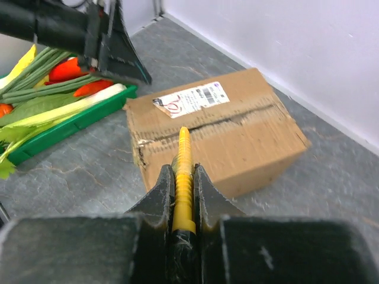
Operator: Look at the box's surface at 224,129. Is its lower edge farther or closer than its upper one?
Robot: Closer.
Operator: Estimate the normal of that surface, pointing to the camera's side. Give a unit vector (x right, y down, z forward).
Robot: (0.00, -0.48, -0.88)
